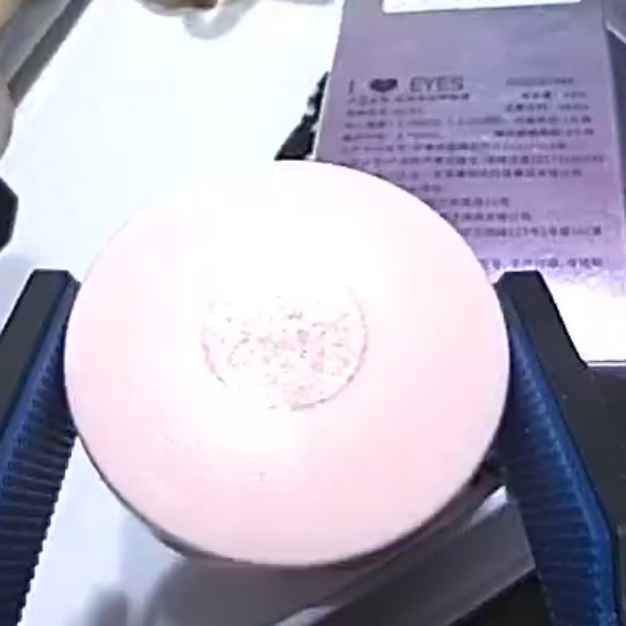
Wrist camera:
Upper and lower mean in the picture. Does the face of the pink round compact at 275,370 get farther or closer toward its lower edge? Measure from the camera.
closer

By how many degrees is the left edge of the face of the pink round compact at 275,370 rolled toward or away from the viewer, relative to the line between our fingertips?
0 deg

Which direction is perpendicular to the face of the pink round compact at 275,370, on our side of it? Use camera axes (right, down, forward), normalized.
[0.02, -0.40, -0.92]

